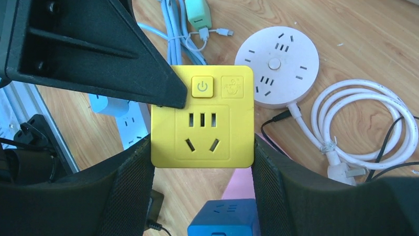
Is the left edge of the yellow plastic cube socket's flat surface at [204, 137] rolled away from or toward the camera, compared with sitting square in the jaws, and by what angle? 0°
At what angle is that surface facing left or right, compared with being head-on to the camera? 3° left
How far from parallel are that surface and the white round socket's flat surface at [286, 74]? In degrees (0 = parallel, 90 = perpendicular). 19°
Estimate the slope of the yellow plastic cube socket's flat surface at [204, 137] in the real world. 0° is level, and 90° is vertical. 19°
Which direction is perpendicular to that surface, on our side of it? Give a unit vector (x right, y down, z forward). x=-0.03, y=0.00, z=-1.00
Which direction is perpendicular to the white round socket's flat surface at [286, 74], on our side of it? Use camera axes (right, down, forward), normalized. x=-0.31, y=-0.15, z=-0.94
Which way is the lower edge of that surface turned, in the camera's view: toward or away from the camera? toward the camera
